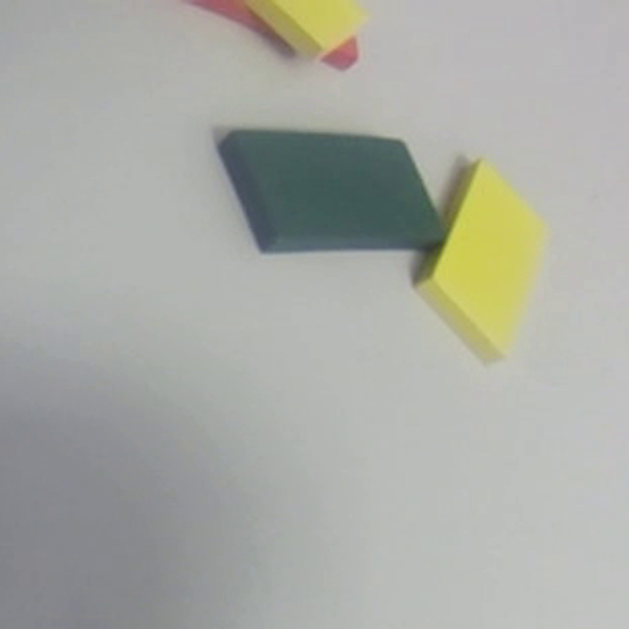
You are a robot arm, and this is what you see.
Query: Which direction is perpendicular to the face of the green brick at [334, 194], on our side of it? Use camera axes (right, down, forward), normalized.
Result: (0.56, -0.36, -0.75)
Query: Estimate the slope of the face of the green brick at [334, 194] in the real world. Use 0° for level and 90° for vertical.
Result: 1 deg
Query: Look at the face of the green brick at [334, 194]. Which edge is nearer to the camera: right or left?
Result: the left edge
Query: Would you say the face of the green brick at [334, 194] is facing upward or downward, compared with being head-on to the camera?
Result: upward
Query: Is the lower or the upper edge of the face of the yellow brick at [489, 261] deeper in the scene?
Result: the upper edge
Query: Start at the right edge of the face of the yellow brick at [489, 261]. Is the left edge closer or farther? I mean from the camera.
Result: closer
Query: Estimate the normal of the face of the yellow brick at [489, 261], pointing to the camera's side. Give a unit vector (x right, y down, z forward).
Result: (0.55, -0.38, -0.74)
